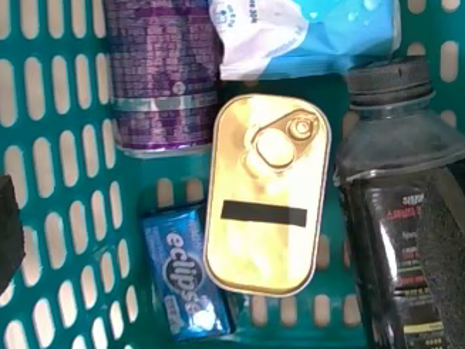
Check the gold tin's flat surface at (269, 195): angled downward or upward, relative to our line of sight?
Downward
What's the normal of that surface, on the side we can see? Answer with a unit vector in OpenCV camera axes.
(-0.13, 0.21, -0.97)
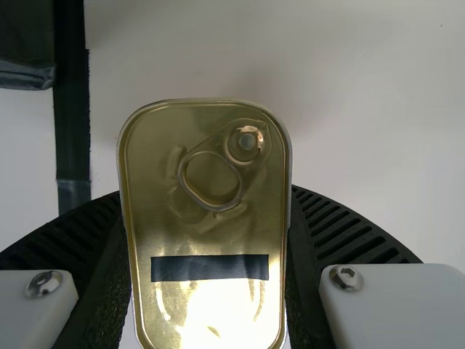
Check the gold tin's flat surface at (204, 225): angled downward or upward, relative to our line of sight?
Downward
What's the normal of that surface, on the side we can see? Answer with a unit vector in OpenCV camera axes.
(0.02, 0.14, -0.99)
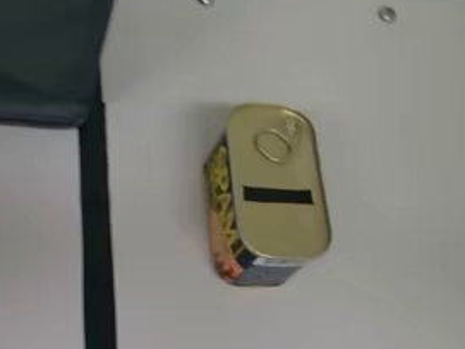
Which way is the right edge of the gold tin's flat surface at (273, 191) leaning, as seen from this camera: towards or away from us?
Away from us
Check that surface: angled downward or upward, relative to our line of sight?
Upward
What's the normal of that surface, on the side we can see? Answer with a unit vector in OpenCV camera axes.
(0.30, -0.49, -0.82)
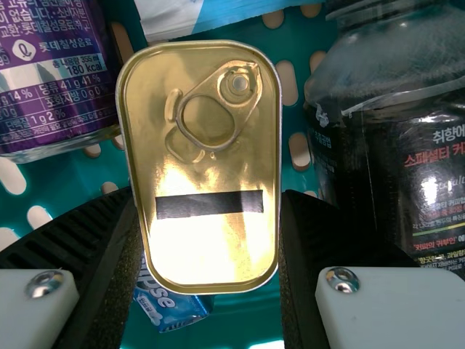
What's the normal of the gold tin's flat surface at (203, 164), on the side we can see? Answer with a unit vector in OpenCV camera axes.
(0.02, 0.31, -0.95)
